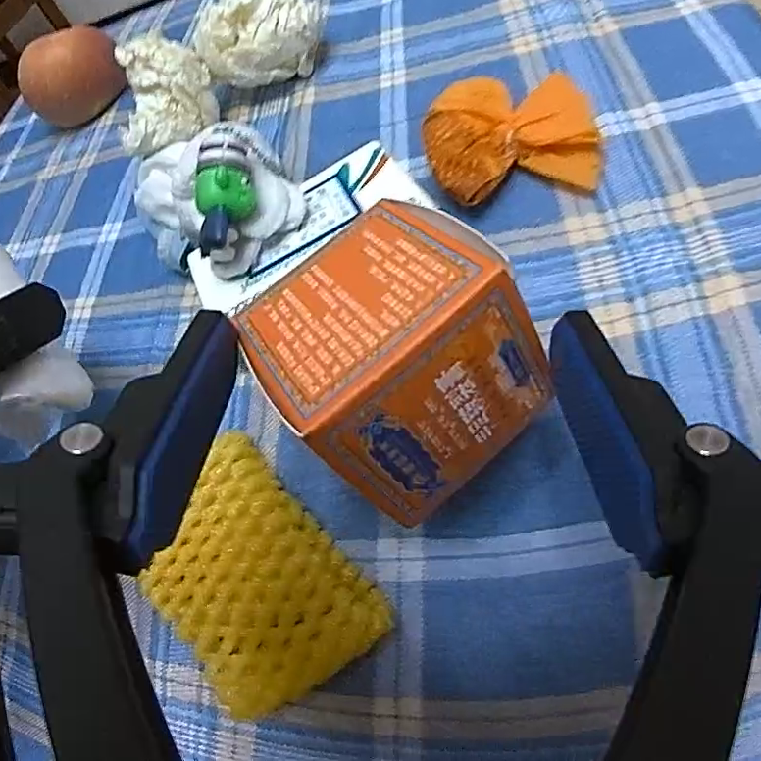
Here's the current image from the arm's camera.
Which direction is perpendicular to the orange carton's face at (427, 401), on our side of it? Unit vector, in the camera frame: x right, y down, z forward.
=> [0.47, 0.52, -0.72]
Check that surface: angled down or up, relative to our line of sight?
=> Down.
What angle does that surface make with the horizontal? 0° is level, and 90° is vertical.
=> 75°.
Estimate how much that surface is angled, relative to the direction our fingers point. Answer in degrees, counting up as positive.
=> -1
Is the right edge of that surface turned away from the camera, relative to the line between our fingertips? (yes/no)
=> Yes.
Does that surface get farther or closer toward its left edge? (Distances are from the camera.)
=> Closer.
